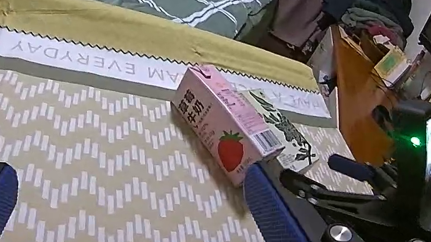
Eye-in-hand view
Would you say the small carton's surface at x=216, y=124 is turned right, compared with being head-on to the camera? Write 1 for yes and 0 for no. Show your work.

Normal (right, down, forward): (-0.63, 0.12, -0.77)
Result: 0

